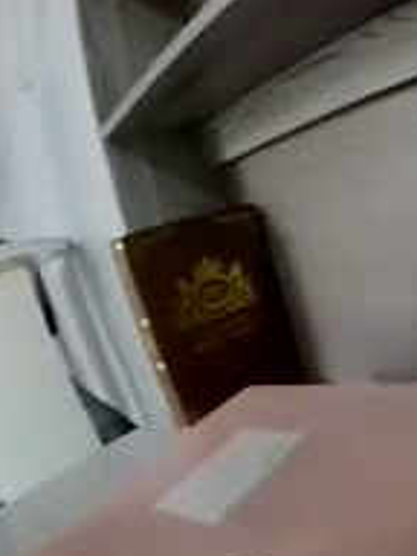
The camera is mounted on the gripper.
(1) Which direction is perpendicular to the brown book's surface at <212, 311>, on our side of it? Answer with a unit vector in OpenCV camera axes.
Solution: [0.37, -0.03, -0.93]
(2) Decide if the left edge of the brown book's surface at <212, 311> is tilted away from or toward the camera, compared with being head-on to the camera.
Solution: toward
